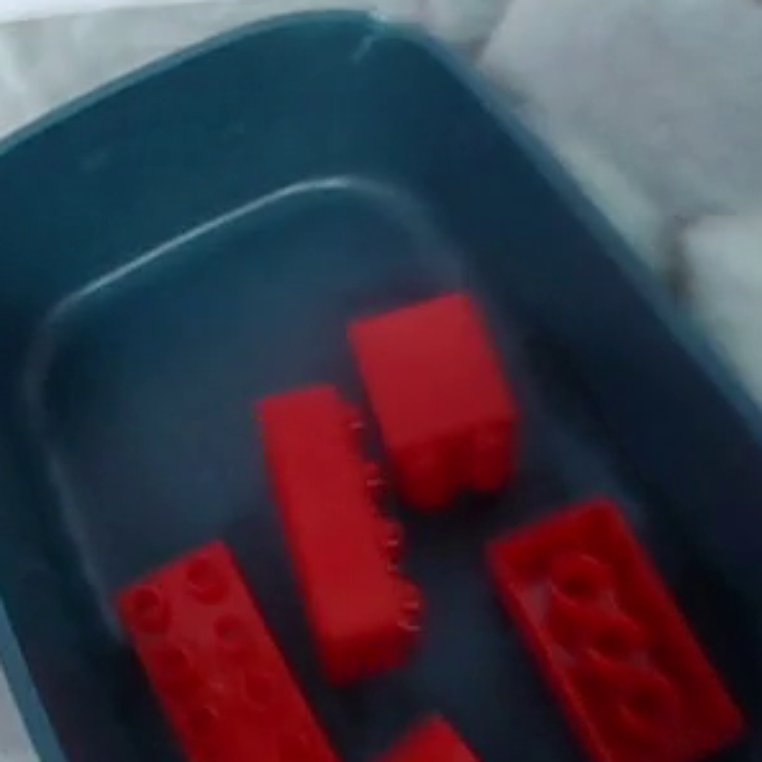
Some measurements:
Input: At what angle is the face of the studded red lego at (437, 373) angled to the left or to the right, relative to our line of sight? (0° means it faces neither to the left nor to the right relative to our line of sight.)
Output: To the left by 4 deg.
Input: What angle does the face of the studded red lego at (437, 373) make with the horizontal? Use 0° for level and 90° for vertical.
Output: 2 deg.
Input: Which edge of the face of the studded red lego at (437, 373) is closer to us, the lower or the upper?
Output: The lower edge.
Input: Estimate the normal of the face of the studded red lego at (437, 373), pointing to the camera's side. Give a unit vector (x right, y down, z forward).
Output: [-0.11, -0.51, -0.85]
